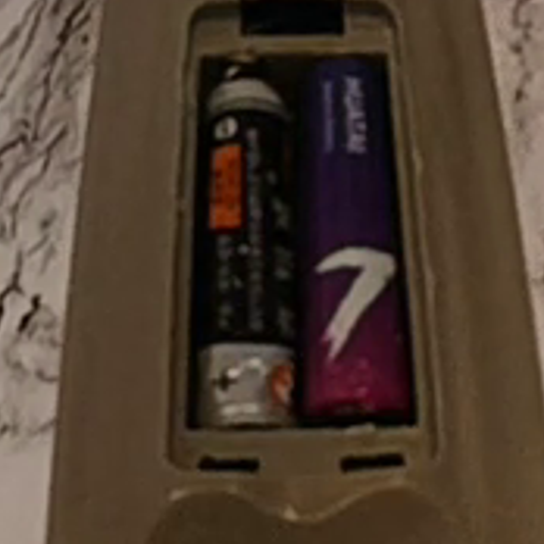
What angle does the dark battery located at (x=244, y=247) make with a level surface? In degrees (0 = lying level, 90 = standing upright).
0°
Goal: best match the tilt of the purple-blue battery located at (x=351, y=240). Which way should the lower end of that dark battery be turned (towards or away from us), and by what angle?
0°
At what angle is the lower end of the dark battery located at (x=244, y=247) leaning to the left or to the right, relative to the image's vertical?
0°
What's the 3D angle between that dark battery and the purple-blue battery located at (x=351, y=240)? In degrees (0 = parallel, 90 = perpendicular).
2°
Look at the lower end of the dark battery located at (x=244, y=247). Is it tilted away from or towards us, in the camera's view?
towards us
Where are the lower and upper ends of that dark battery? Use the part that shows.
(x=245, y=427) and (x=243, y=67)
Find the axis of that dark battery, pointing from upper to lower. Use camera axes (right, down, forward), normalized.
x=0.02, y=0.88, z=-0.48
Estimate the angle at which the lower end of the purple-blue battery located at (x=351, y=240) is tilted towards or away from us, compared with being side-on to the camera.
31° towards us
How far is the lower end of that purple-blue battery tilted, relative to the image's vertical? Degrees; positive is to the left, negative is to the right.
-2
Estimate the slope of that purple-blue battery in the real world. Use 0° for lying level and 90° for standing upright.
1°
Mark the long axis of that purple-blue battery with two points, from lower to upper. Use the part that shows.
(x=357, y=422) and (x=345, y=58)
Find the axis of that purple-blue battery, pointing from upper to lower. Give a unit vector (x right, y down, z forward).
x=-0.01, y=0.88, z=-0.48
